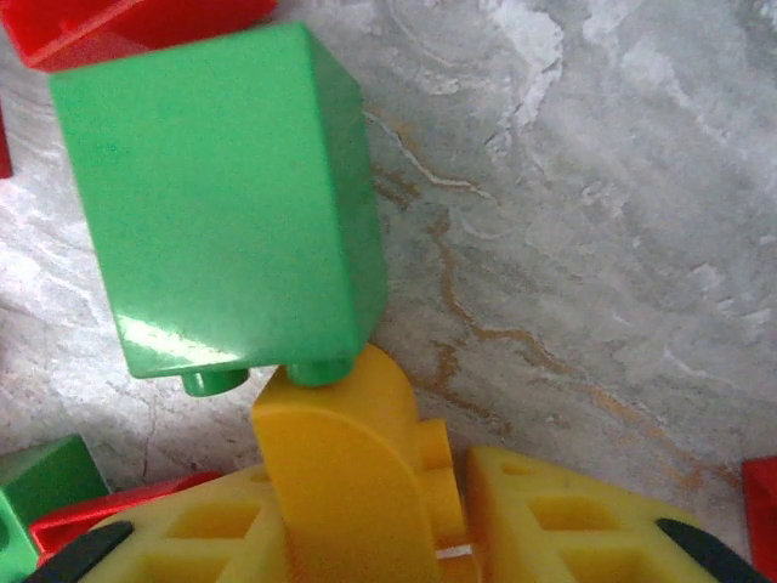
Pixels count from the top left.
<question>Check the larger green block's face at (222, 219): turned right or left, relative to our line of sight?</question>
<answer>Left.</answer>
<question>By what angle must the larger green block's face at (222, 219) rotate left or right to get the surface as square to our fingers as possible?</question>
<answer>Turn it 5° right.</answer>
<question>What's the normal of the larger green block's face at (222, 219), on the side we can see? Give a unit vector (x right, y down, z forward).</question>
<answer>(-0.09, 0.20, -0.98)</answer>
